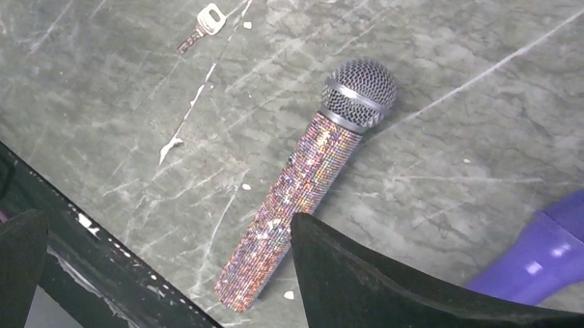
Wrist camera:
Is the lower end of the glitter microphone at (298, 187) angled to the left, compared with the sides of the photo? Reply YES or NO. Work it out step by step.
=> Ends: lower (224, 304); upper (377, 62)
Result: YES
